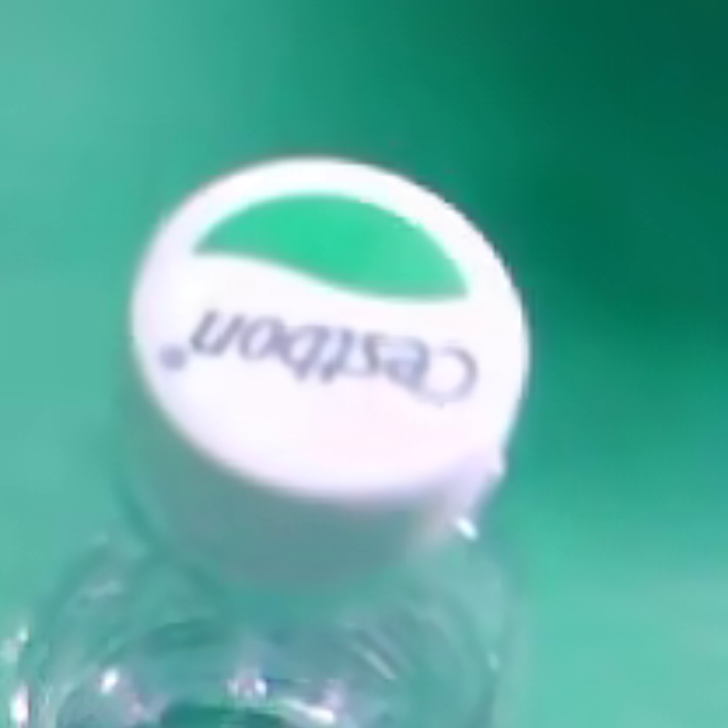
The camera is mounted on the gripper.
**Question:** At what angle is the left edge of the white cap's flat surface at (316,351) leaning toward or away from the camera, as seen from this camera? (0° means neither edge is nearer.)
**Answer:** toward by 6 degrees

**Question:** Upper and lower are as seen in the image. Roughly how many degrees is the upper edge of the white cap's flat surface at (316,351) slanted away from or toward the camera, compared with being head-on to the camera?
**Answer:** away by 32 degrees

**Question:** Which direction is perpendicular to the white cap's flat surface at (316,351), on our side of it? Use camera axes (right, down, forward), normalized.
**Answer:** (0.11, -0.52, -0.85)

